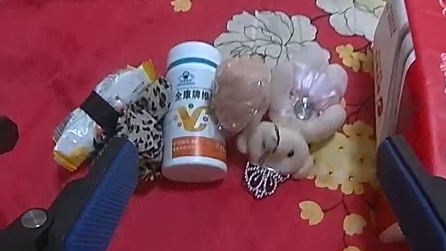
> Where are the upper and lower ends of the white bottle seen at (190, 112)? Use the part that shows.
(191, 41) and (191, 183)
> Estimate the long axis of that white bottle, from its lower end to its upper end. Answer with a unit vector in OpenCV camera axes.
[-0.05, -0.90, 0.43]
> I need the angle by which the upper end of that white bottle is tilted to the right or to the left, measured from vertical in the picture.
0 degrees
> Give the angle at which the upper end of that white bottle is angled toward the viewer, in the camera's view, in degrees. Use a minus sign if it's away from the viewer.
-29
